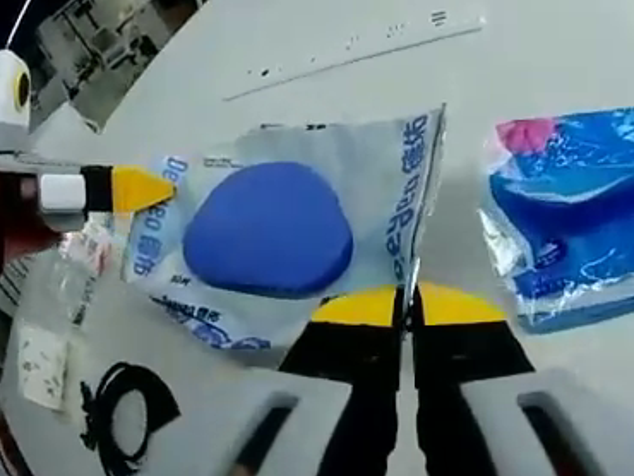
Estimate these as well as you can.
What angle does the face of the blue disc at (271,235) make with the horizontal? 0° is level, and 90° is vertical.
7 degrees
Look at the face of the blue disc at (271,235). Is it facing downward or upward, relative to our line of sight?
up
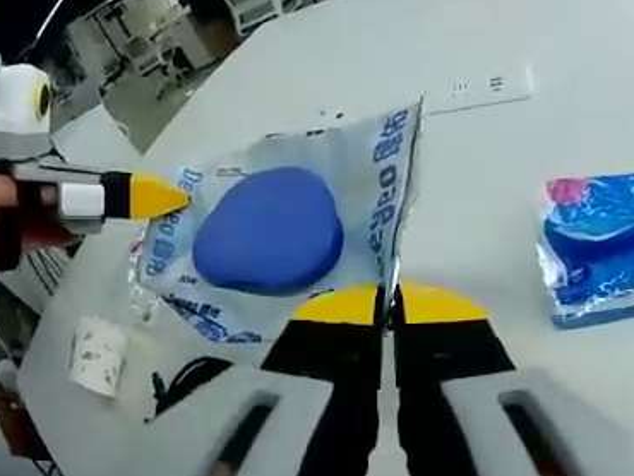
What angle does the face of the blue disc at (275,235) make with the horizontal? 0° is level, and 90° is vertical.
13 degrees
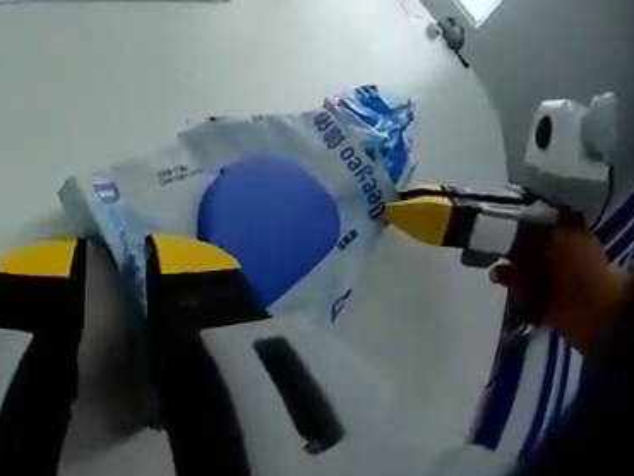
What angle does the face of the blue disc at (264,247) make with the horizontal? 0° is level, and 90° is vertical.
7 degrees
